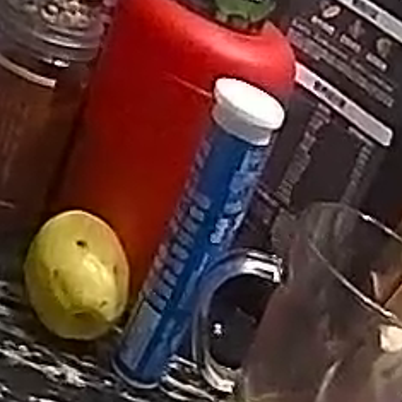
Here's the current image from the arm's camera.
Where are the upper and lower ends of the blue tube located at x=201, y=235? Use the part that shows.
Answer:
x=258, y=82 and x=133, y=384
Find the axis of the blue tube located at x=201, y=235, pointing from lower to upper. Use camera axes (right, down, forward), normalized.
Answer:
[0.39, -0.84, -0.37]
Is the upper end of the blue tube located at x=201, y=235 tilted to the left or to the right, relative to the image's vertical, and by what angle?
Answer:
Right by 22 deg.
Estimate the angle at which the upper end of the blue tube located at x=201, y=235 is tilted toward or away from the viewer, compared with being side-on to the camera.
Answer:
Toward by 24 deg.
